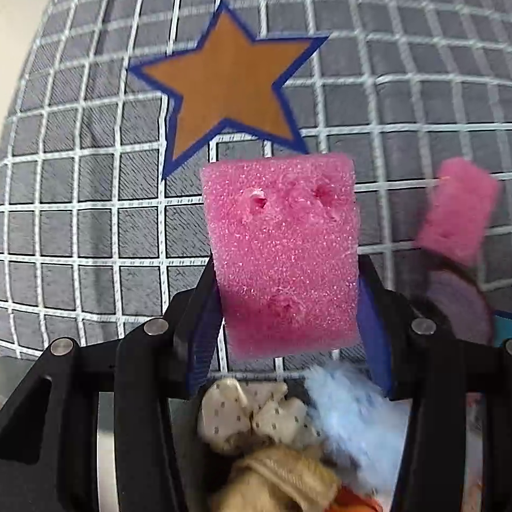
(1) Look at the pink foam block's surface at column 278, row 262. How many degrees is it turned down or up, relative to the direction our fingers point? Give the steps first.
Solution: Normal (right, down, forward): (0.01, 0.33, -0.94)
Fingers: (0.08, -0.47, 0.88)
Result: 9° up.
